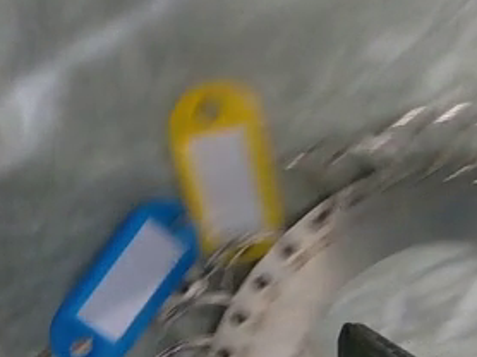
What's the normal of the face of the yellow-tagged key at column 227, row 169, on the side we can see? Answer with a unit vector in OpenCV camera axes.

x=0.34, y=0.28, z=-0.90

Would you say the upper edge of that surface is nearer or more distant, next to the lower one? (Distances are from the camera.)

nearer

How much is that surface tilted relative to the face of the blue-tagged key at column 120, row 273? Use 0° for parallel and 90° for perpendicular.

7°

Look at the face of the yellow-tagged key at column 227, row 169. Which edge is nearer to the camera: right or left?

left

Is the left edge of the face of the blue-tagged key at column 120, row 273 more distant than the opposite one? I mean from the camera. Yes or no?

no

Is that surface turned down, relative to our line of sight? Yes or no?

yes

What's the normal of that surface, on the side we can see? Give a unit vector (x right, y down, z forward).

x=0.45, y=0.26, z=-0.86

